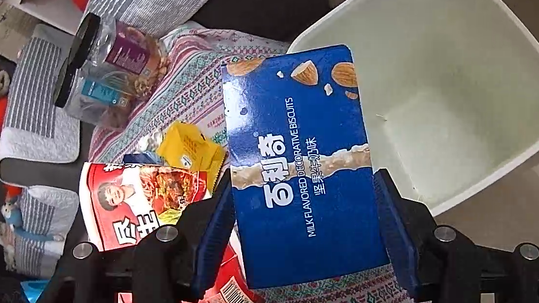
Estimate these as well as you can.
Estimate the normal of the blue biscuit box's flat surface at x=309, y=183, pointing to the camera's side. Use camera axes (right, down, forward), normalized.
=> x=-0.07, y=-0.05, z=-1.00
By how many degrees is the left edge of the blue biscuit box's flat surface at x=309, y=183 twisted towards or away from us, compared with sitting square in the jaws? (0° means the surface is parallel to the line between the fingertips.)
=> Towards by 3°.
